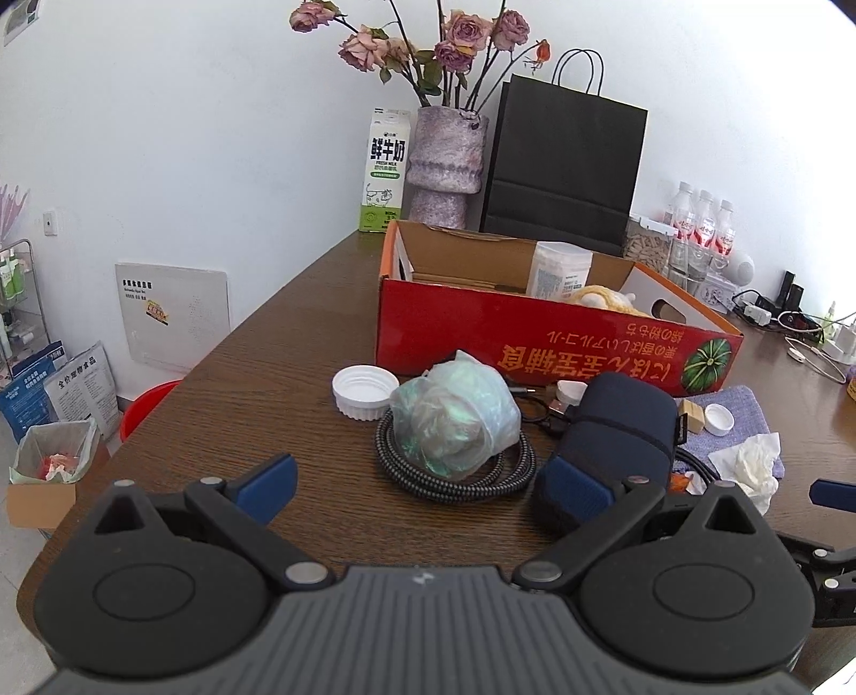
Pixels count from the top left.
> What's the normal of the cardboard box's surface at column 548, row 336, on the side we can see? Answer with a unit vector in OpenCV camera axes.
[0.04, 0.51, -0.86]
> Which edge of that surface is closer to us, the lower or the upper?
upper
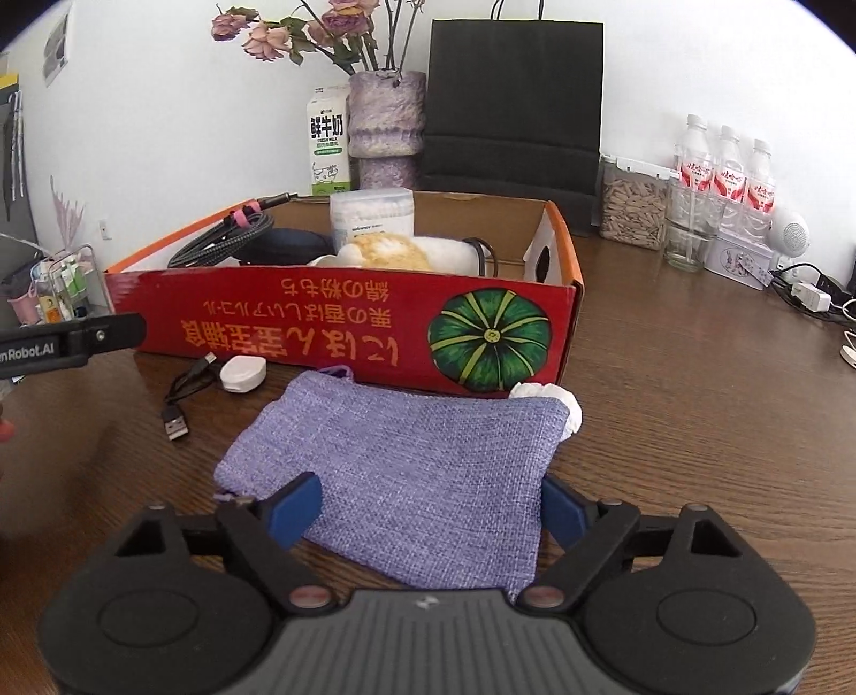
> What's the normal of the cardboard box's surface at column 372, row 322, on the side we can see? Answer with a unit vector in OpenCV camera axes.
[-0.21, 0.54, -0.82]
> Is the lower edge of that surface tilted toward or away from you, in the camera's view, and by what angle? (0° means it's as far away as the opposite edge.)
away by 31 deg
